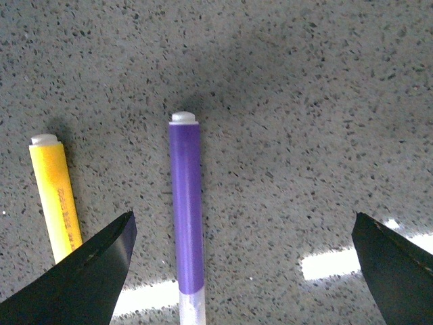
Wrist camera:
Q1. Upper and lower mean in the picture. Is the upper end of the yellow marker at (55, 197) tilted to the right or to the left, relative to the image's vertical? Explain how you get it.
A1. Ends: upper (42, 134); lower (70, 259)
Result: Left.

